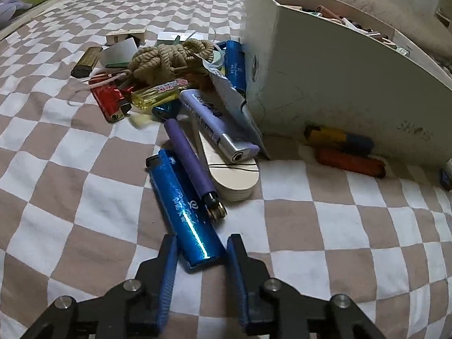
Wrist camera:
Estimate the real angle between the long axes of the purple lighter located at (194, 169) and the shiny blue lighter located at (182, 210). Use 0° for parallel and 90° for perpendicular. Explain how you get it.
Ends: lower (221, 219); upper (167, 119)
Axis, upper to lower (right, down, forward): (0.47, 0.75, -0.47)
Other ends: upper (156, 150); lower (210, 268)
Other axis, lower to upper: (-0.46, -0.74, 0.49)
Result: 1 degree
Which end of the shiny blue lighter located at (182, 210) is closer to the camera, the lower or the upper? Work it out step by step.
Ends: lower (210, 268); upper (156, 150)
Axis, upper to lower (right, down, forward): (0.46, 0.74, -0.49)
Result: lower
